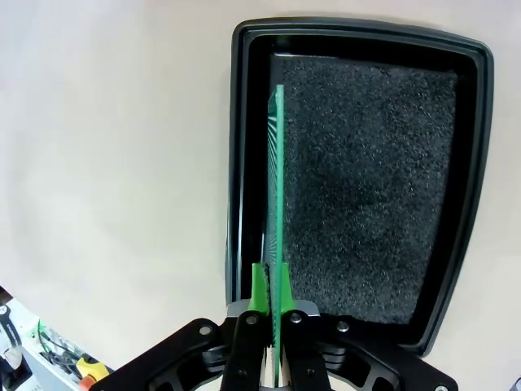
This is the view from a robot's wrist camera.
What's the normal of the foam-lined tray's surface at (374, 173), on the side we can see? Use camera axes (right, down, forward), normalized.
x=-0.33, y=0.23, z=-0.92
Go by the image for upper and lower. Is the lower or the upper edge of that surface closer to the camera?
The upper edge.
